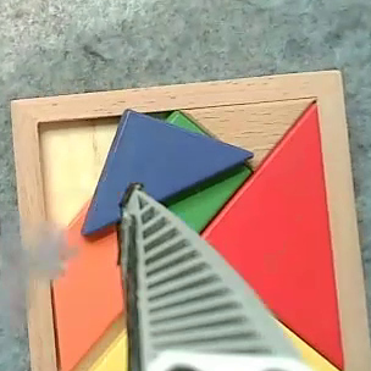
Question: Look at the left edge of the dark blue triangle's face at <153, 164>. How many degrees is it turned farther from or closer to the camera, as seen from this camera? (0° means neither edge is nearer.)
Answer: Closer to the camera by 7 deg

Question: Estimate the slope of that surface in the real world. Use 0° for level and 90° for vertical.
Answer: 3 deg

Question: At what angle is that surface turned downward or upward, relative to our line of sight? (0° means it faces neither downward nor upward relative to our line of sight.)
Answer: Upward by 3 deg

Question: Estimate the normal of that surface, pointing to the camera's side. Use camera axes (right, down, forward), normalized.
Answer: x=0.18, y=-0.01, z=-0.98

